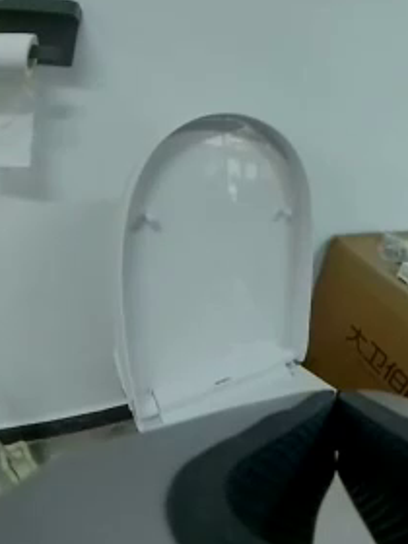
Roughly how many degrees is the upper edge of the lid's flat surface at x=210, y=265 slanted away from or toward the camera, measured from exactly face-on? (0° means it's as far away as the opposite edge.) Toward the camera by 22°.
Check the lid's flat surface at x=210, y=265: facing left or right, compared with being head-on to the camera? Right.
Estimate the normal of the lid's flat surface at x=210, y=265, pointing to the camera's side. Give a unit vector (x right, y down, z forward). [0.38, 0.36, -0.85]
